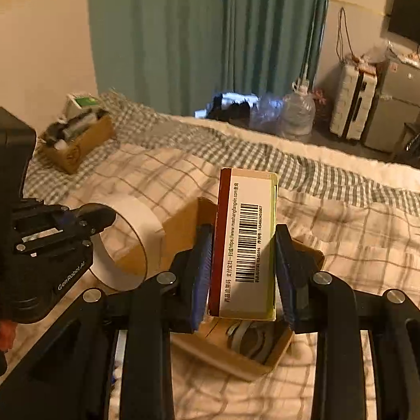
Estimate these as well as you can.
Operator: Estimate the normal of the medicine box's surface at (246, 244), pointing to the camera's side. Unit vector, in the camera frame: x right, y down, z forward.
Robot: x=-0.10, y=-0.34, z=-0.93
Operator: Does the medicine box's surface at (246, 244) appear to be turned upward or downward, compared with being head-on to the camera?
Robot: upward
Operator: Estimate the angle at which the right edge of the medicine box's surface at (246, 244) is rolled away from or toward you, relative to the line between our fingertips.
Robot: away from me by 1 degree
